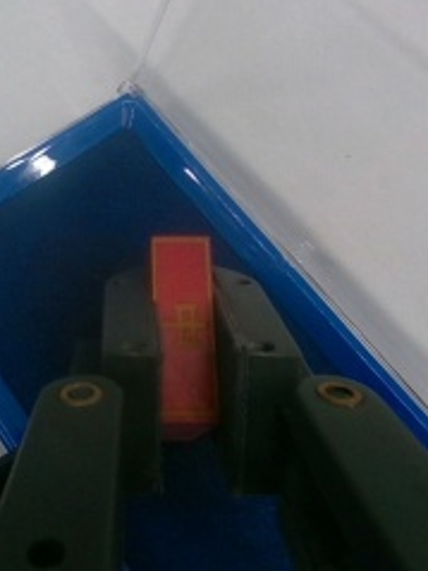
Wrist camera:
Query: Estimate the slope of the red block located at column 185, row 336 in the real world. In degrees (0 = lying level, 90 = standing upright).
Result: 3°.
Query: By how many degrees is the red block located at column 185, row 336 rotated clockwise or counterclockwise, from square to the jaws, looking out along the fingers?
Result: 3° CCW.
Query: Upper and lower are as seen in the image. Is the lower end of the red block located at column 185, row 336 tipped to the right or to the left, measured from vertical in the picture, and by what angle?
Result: 4° right.
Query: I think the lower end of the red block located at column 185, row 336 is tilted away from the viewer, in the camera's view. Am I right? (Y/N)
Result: N
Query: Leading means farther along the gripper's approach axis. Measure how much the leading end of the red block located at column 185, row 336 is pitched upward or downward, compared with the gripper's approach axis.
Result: 49° up.
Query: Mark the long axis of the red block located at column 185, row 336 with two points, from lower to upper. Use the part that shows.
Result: column 193, row 440 and column 177, row 236
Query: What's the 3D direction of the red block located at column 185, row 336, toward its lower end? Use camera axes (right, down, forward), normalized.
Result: x=0.10, y=0.92, z=-0.37
